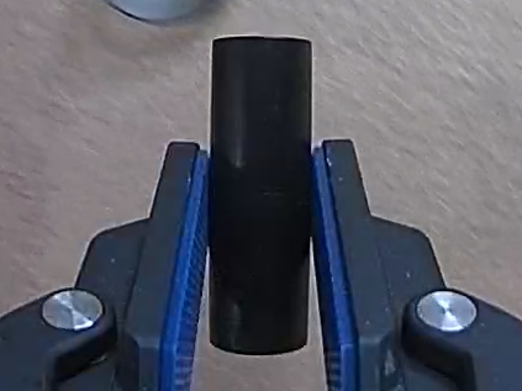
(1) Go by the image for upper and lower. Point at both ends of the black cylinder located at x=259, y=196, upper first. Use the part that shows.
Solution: x=260, y=35 and x=259, y=356
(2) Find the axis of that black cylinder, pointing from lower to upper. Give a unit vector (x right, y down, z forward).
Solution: x=0.01, y=-0.99, z=-0.14
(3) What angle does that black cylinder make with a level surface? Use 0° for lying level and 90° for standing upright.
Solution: 13 degrees
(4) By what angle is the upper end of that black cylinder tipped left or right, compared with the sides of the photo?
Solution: 0 degrees
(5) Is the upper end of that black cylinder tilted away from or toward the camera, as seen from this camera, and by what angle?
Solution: toward the camera by 9 degrees
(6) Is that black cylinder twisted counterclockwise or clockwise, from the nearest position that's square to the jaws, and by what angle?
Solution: 0 degrees
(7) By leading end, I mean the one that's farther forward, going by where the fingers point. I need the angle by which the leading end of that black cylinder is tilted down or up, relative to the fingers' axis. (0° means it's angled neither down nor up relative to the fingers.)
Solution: up by 66 degrees
